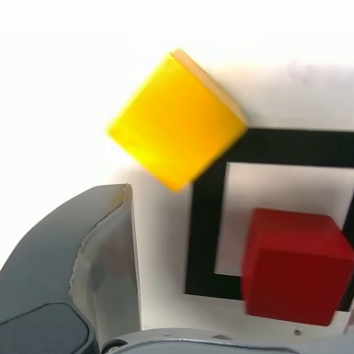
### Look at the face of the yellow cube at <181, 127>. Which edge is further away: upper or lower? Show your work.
Normal (right, down, forward): [-0.07, 0.32, -0.94]
Result: lower

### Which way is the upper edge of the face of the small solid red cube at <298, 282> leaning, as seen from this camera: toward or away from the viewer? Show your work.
Normal (right, down, forward): [-0.10, 0.33, -0.94]
Result: toward

